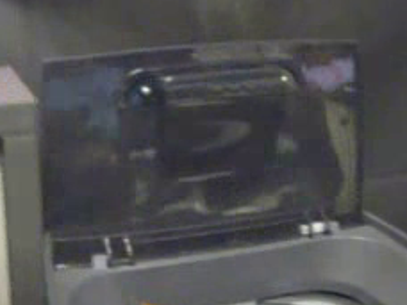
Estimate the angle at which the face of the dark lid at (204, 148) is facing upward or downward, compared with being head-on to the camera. Downward by 11°.
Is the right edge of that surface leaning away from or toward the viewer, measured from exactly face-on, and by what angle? Away from the viewer by 19°.
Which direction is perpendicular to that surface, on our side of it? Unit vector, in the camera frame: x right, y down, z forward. x=0.32, y=0.19, z=-0.93
